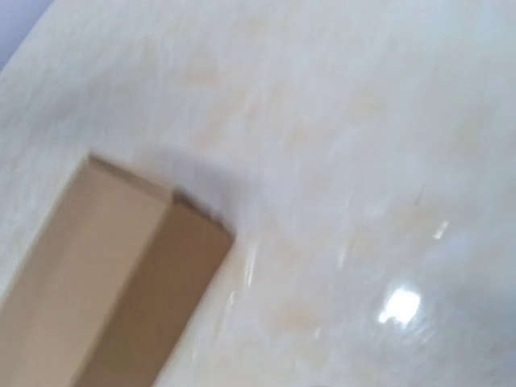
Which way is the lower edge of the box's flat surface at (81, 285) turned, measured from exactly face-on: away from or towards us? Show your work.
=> Normal (right, down, forward): [-0.43, -0.42, -0.80]
Result: Towards.
